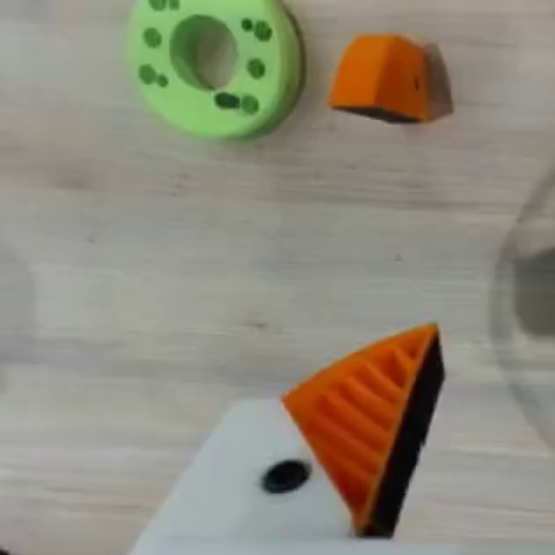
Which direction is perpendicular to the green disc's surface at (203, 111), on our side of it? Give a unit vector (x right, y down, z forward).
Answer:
(-0.47, 0.15, -0.87)
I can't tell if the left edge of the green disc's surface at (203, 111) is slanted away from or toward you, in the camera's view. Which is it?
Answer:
away
